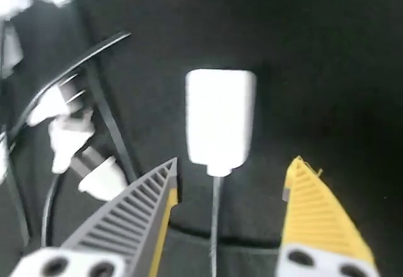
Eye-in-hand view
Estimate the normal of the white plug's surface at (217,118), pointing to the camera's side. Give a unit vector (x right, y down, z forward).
[-0.28, 0.17, -0.94]

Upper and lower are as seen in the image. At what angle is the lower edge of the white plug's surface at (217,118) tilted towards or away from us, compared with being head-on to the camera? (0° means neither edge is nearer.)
Away by 6°

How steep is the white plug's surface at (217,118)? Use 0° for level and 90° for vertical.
4°

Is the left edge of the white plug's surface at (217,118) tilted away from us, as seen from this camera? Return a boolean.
True

